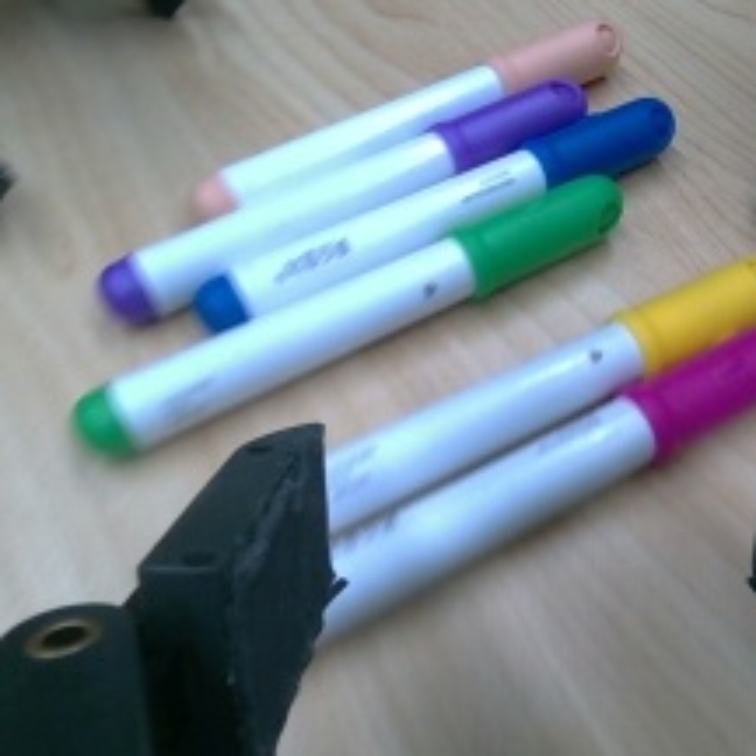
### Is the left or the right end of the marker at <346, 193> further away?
The right end

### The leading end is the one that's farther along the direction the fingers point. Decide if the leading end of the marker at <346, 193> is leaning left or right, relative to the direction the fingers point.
Right

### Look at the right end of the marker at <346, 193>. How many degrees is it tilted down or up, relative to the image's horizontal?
23 degrees up

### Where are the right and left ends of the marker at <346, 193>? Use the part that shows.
<583, 93> and <103, 297>

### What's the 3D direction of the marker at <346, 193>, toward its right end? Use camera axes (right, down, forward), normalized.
[0.86, -0.46, 0.23]

